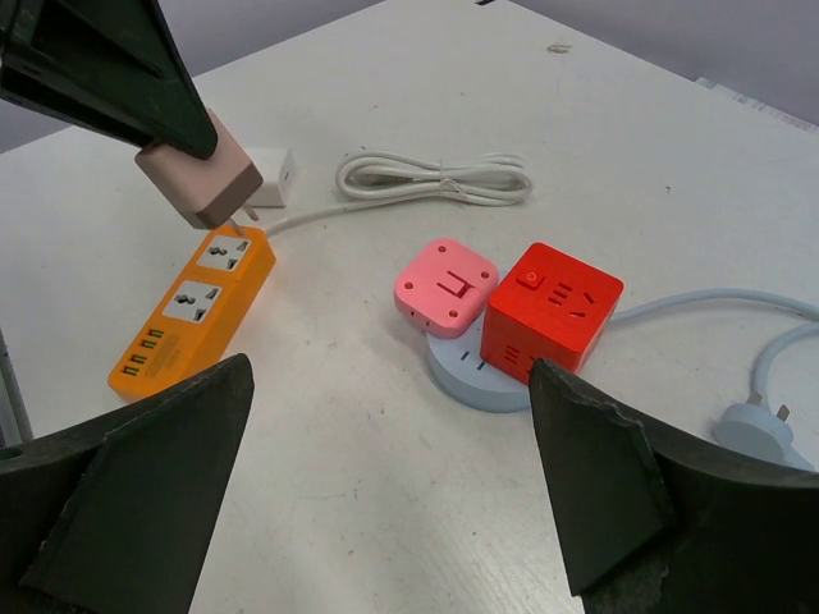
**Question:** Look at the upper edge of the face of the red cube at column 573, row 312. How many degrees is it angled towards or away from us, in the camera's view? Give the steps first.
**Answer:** Normal (right, down, forward): [-0.05, -0.58, -0.81]
Result: 36° away.

